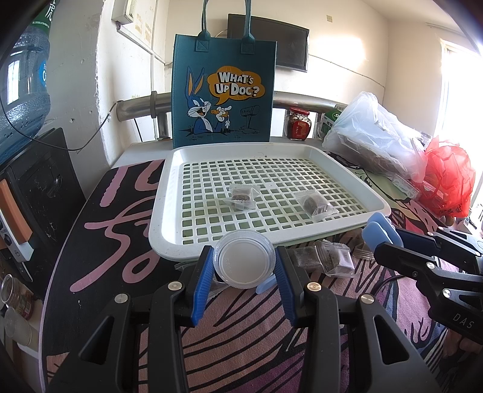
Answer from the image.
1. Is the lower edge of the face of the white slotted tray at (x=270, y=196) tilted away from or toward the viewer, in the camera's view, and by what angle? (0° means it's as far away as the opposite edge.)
Toward by 56 degrees
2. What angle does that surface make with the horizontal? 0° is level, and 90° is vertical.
0 degrees
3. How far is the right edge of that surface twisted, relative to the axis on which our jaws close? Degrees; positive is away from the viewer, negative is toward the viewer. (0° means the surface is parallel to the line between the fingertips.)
3
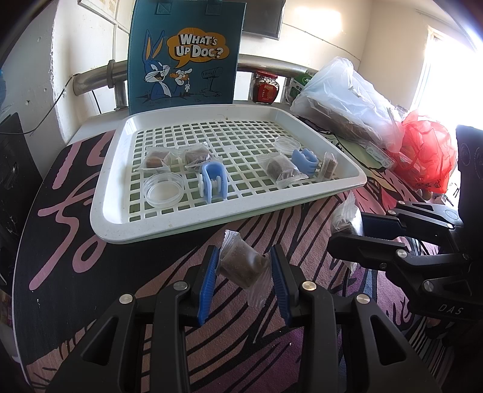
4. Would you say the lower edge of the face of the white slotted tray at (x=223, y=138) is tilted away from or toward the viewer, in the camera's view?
Toward
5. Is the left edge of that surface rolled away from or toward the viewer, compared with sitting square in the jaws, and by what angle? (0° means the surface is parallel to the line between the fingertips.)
Toward by 7 degrees
